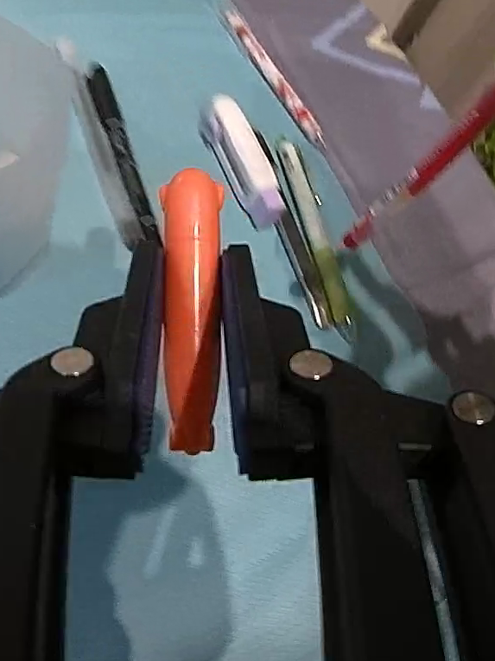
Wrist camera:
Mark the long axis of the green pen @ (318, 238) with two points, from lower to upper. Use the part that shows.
(351, 340) and (282, 137)
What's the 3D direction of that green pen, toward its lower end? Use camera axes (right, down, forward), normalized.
(0.22, 0.93, -0.29)
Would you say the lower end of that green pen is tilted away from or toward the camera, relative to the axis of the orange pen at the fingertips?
toward
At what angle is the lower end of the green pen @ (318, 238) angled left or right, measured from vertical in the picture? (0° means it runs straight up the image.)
19° right
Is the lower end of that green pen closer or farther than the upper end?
closer
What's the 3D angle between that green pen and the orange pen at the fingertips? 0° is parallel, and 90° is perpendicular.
15°
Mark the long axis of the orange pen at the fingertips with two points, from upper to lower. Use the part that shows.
(191, 169) and (195, 453)
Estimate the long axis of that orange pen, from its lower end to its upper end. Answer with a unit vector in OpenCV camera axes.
(-0.05, -0.99, 0.11)
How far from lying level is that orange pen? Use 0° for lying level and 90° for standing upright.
14°
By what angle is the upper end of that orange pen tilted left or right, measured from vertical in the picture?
1° left
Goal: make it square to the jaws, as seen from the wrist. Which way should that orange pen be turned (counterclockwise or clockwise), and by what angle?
turn it 1° clockwise
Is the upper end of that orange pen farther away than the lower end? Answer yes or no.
yes
